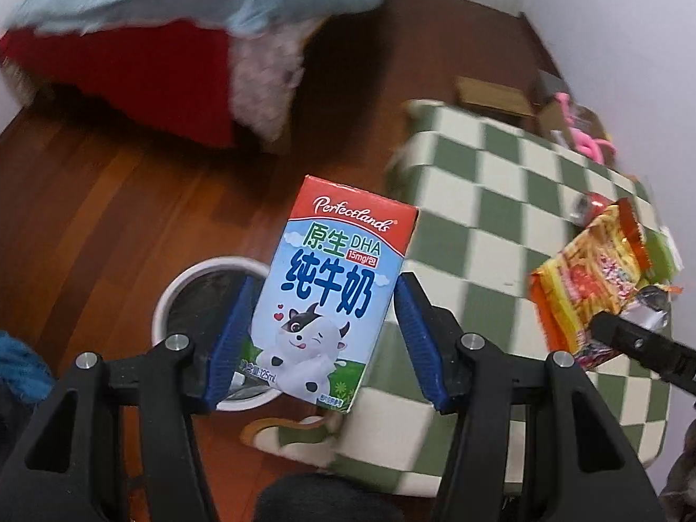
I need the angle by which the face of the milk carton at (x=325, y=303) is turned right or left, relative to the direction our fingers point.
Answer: left by 2°
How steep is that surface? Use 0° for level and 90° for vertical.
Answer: 18°
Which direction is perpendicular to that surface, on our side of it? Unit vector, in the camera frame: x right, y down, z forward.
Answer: (0.05, -0.10, -0.99)
